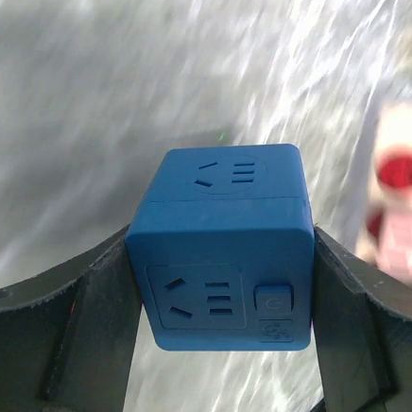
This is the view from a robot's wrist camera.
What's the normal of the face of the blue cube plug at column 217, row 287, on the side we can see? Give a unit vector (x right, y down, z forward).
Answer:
x=-0.16, y=0.51, z=-0.84
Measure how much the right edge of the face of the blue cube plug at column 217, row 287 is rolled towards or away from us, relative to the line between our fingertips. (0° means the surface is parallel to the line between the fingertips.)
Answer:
3 degrees towards
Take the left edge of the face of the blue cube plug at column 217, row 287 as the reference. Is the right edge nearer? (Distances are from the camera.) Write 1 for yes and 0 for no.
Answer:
1
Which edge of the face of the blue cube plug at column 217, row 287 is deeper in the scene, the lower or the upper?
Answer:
lower
